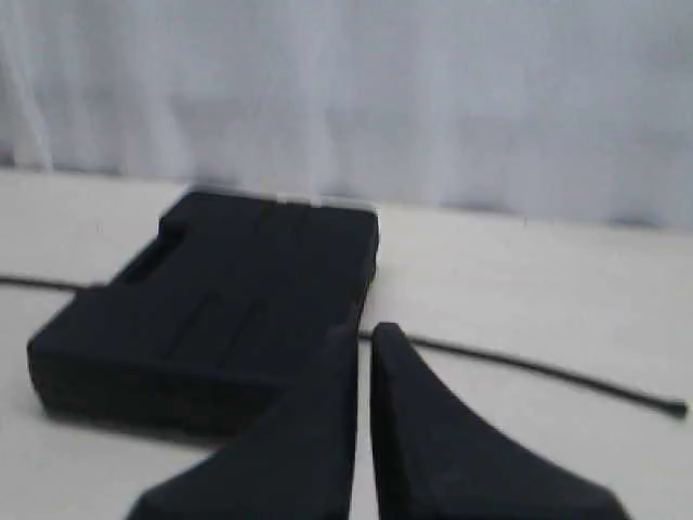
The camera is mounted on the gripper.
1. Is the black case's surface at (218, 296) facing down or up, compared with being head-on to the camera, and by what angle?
54 degrees up.
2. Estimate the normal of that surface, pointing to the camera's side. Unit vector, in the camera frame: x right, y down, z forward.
(0.05, -0.85, -0.53)
